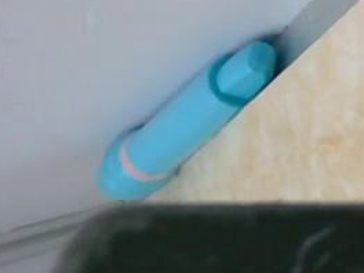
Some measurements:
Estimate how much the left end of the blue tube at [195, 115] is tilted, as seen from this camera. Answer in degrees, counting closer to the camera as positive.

-64

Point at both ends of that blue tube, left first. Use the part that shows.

[106, 194] and [271, 46]

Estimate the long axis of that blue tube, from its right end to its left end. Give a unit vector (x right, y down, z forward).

[-0.32, 0.31, 0.90]

